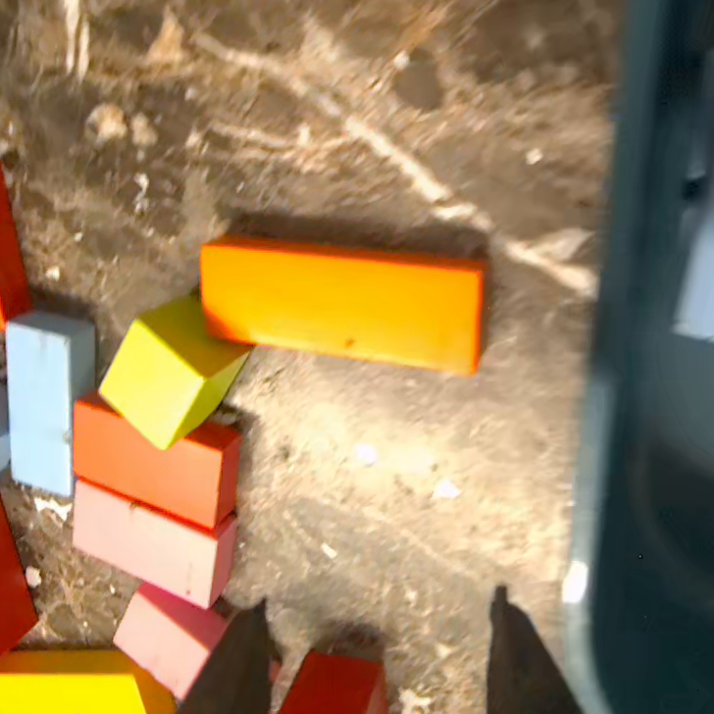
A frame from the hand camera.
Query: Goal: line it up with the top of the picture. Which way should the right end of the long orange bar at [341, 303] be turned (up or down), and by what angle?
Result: turn it 7 degrees up
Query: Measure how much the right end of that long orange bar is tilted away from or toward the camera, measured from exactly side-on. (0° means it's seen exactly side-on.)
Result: 21 degrees toward the camera
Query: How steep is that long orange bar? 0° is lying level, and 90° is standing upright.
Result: 0 degrees
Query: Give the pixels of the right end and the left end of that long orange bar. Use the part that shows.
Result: [483, 320] and [197, 287]
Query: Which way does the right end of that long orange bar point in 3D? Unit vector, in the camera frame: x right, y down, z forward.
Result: (0.94, 0.12, -0.31)
